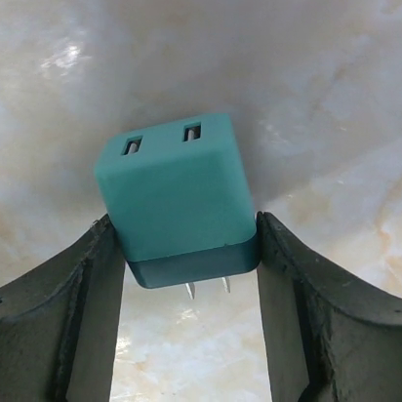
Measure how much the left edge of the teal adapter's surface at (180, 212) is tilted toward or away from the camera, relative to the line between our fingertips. Away by 2°
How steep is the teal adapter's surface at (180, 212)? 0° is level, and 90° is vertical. 6°
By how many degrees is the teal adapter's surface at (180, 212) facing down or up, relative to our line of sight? Down by 31°
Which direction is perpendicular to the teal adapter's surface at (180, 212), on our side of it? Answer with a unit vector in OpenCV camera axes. x=-0.02, y=0.49, z=-0.87
